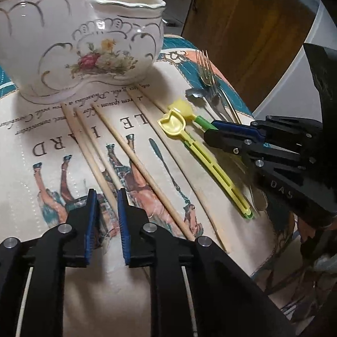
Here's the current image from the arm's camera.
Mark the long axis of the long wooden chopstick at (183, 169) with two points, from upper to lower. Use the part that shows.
(128, 90) and (227, 252)
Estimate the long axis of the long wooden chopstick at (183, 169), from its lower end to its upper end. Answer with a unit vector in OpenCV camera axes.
[-0.53, -0.84, 0.15]
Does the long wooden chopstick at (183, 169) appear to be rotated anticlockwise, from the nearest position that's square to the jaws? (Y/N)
Y
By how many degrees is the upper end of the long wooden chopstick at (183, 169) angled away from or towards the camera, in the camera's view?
8 degrees away.
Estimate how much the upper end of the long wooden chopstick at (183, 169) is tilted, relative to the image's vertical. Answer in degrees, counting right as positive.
-32
